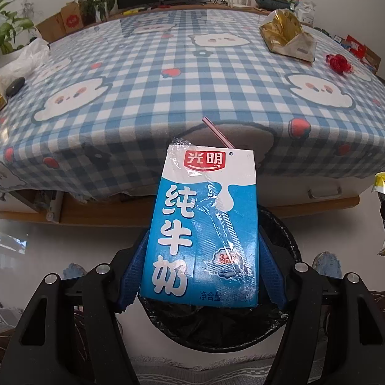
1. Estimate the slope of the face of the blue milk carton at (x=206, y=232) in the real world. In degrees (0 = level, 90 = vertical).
3 degrees
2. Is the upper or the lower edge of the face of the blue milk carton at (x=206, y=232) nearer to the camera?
lower
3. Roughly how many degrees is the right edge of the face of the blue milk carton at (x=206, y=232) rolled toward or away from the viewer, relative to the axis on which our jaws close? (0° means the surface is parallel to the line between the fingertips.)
0 degrees
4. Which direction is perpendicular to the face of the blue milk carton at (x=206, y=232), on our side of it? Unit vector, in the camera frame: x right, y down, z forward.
[-0.03, -0.48, -0.87]
